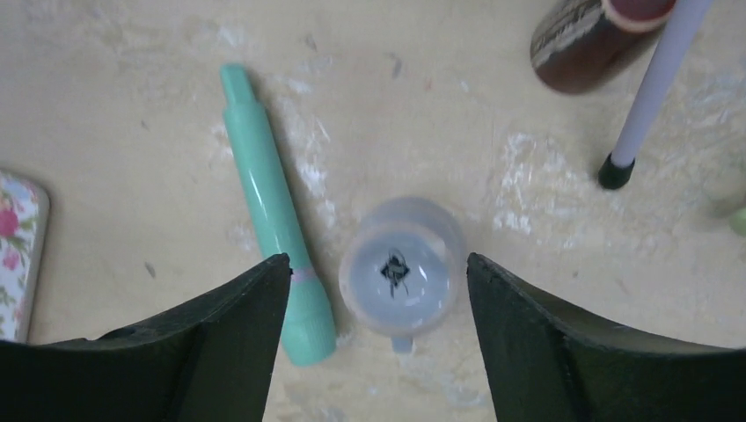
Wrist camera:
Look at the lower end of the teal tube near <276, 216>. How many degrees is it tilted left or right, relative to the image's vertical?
right by 19°
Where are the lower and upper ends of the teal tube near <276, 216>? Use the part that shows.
<325, 359> and <224, 64>
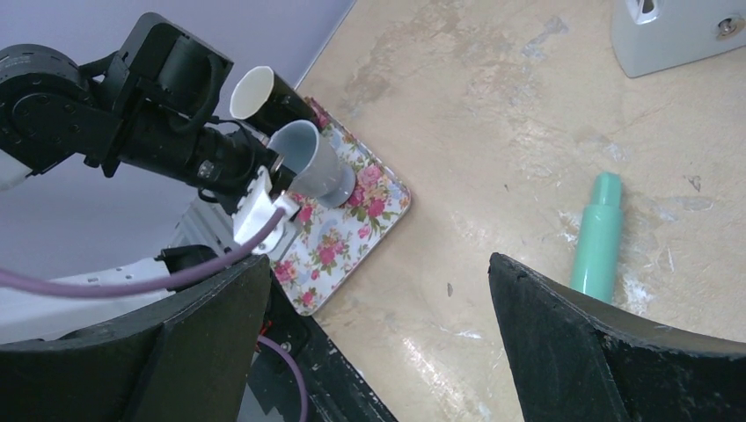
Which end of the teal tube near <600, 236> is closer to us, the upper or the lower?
lower
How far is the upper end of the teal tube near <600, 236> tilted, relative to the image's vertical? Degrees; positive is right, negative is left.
8
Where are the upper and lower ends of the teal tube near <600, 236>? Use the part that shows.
<609, 172> and <591, 299>
